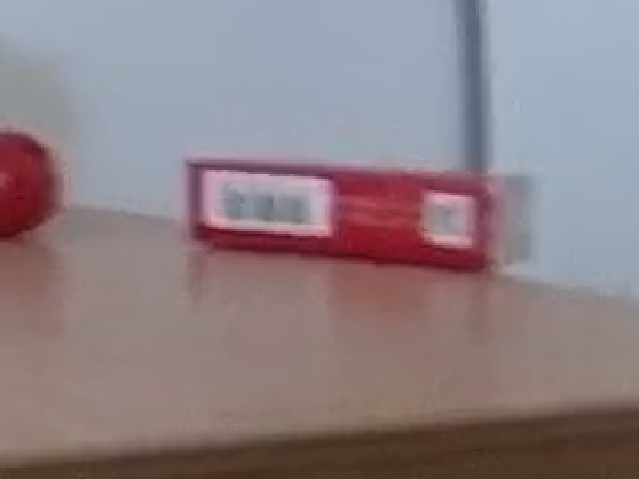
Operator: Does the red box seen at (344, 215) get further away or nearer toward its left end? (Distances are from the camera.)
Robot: further away
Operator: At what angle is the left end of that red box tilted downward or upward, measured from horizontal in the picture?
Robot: 5 degrees up
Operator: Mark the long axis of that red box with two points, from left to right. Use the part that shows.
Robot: (183, 202) and (503, 231)
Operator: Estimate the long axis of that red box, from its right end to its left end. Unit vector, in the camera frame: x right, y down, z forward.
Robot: x=-0.94, y=-0.06, z=0.35
